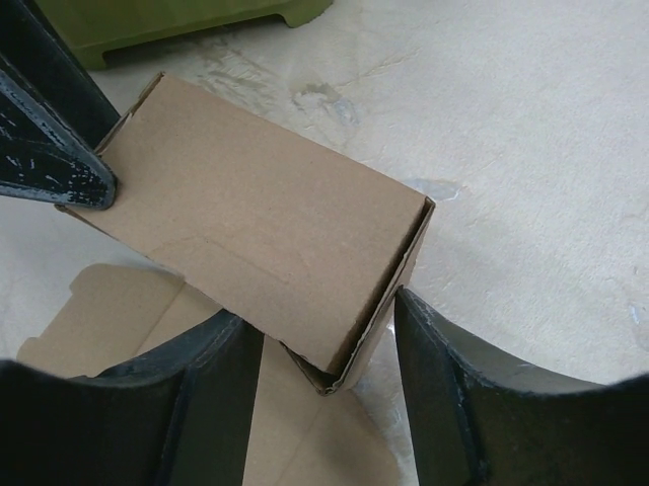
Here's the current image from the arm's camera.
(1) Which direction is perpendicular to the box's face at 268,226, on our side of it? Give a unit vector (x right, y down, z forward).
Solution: (-0.15, -0.32, -0.93)
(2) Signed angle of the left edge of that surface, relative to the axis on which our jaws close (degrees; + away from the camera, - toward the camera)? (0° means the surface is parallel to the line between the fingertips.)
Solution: 8
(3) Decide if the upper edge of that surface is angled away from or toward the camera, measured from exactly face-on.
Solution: away
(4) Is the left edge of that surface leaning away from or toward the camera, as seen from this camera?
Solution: away
